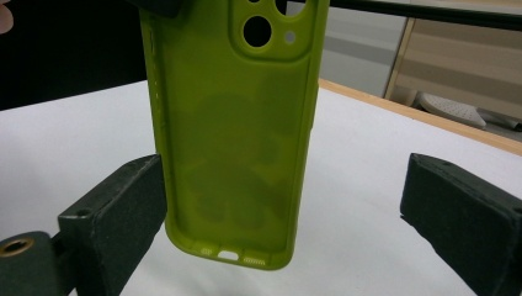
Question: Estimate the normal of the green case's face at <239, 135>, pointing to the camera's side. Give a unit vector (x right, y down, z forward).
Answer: [-0.18, 0.38, -0.91]

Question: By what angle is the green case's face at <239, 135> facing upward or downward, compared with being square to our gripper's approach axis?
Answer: 5° downward

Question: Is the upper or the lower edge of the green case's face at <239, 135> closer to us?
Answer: the upper edge

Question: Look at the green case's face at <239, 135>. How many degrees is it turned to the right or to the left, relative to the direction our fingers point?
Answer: 11° to the left

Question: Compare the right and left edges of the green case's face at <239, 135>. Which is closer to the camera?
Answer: the right edge

